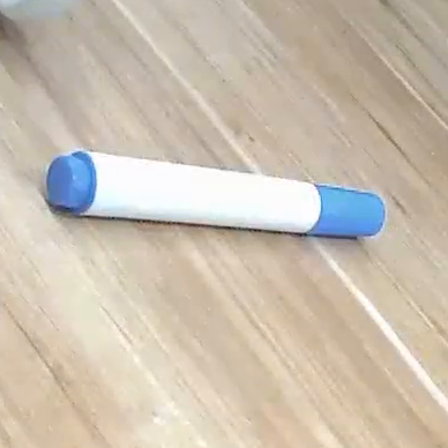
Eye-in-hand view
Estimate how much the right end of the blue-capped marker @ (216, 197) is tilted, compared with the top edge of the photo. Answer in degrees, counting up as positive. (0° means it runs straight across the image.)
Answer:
-7
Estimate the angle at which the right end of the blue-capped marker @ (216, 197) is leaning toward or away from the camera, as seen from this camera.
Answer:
away by 41 degrees
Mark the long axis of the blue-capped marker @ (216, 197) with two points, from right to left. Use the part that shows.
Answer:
(385, 218) and (45, 178)
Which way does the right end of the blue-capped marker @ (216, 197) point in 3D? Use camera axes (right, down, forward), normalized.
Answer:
x=0.75, y=0.07, z=0.65
